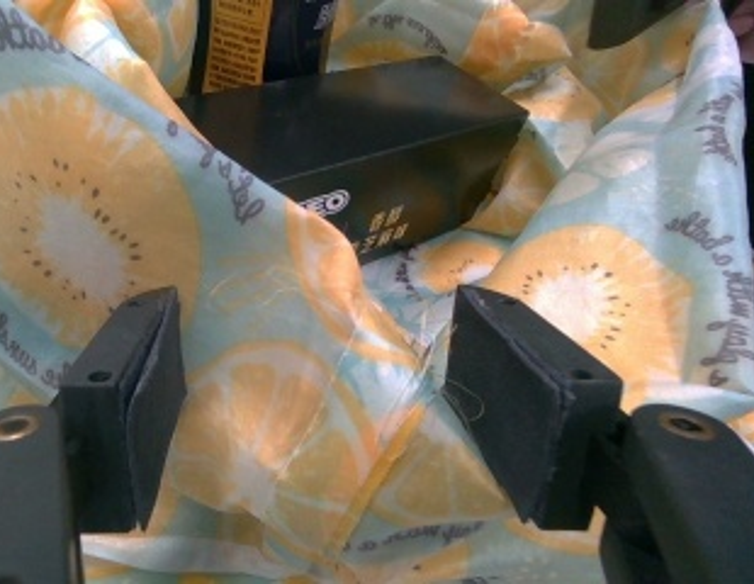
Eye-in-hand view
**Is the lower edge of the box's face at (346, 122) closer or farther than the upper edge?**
Closer.

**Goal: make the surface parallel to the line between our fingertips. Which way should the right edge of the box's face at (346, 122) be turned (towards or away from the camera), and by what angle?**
Turn it 7 degrees towards the camera.

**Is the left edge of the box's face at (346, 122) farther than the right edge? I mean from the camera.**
No.

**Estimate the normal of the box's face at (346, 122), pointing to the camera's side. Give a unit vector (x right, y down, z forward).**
x=0.28, y=-0.63, z=-0.72

